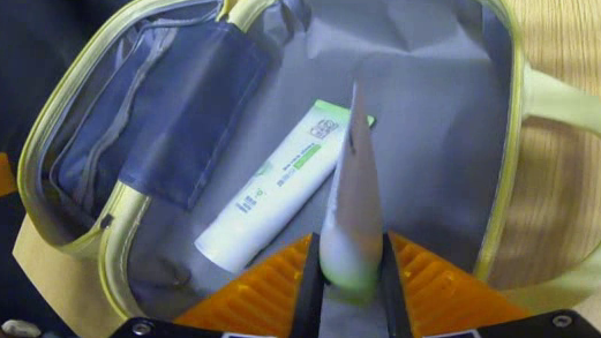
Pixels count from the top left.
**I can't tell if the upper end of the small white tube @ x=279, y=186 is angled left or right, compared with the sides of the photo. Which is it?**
Right.

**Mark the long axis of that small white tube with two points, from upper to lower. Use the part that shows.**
x=340, y=106 and x=217, y=265

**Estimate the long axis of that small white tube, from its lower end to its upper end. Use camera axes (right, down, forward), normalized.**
(0.55, -0.83, 0.08)

